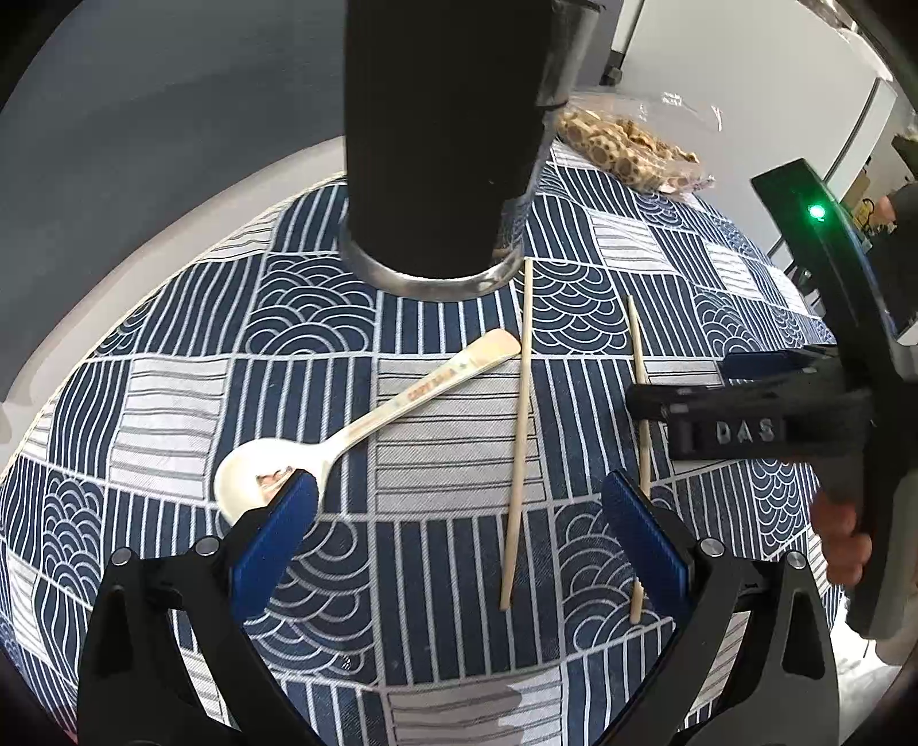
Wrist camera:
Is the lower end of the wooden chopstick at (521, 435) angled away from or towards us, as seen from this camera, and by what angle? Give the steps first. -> Ends: lower (503, 610); upper (528, 258)
Axis, upper to lower (right, down, forward): (-0.13, 0.86, -0.49)
Result: towards us by 26 degrees
